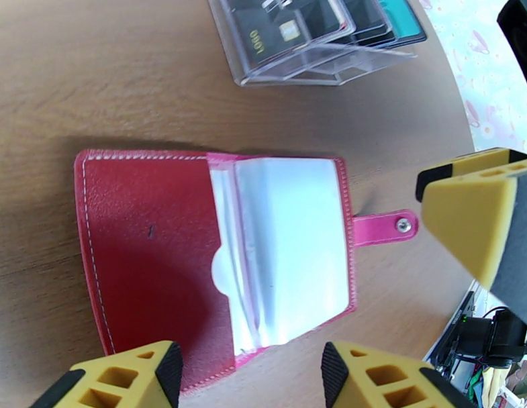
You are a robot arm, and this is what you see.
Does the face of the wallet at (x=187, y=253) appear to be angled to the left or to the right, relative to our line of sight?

right

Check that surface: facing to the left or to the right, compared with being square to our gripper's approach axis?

right

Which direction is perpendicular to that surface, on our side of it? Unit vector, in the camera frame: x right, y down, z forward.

(0.59, -0.08, -0.81)

